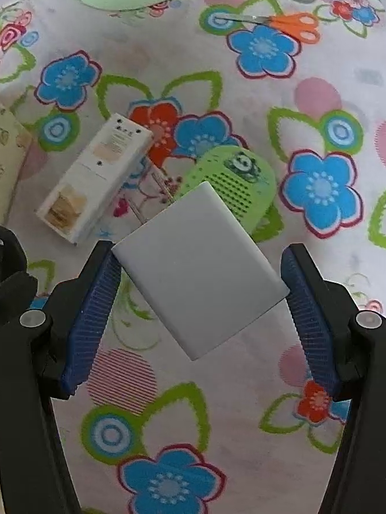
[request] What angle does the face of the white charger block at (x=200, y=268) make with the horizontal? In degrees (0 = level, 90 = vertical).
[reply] 11°.
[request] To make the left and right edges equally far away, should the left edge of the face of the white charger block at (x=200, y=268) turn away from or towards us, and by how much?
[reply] Turn it 5° towards us.
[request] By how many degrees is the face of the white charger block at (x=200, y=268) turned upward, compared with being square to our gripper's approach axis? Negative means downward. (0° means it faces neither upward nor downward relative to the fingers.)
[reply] 30
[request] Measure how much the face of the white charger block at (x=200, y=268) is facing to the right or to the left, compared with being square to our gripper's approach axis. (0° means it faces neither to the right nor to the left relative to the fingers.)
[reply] 6° to the left.
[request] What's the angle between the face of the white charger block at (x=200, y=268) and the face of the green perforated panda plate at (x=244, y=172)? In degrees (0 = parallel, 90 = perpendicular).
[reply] 10°.
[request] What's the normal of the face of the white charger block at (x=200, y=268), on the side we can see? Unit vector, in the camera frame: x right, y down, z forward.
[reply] (-0.10, 0.00, -0.99)
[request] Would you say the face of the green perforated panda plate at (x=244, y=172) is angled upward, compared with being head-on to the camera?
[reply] Yes.
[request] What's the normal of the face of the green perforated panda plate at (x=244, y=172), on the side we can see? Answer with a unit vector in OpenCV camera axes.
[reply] (-0.04, -0.16, -0.99)
